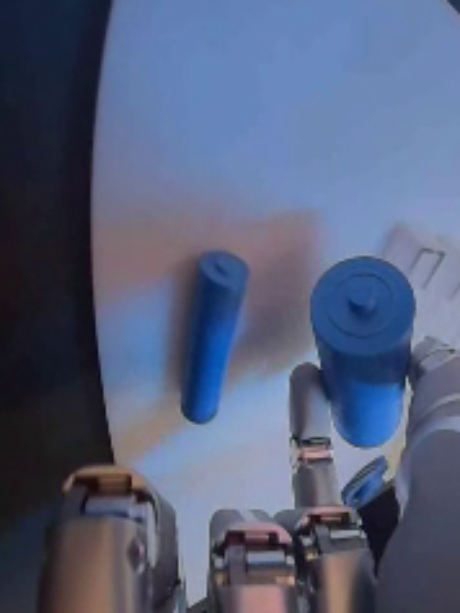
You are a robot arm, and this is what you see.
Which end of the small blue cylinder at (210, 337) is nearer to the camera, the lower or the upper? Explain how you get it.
Ends: upper (228, 253); lower (195, 422)
Axis, lower to upper (right, down, forward): (0.23, -0.78, -0.58)
Result: the upper end
